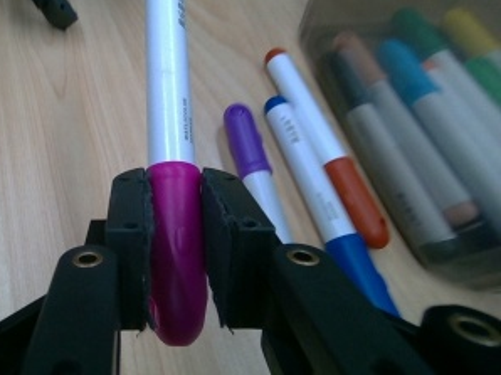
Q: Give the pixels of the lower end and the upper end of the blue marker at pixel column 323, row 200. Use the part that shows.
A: column 383, row 319 and column 270, row 98
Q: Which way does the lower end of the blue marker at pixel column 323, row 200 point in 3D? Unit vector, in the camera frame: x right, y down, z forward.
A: [0.33, 0.85, -0.40]
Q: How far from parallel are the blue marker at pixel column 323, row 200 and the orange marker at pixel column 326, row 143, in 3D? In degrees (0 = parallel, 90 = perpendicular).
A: 1°.
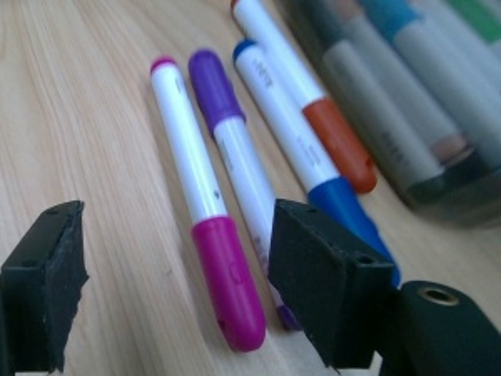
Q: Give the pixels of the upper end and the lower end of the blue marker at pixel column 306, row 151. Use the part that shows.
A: column 237, row 45 and column 380, row 265
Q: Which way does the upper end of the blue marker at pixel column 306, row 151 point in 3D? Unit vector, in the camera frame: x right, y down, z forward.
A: [-0.43, -0.83, 0.36]
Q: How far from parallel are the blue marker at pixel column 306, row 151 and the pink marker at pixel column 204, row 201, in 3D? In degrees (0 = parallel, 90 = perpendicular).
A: 8°.
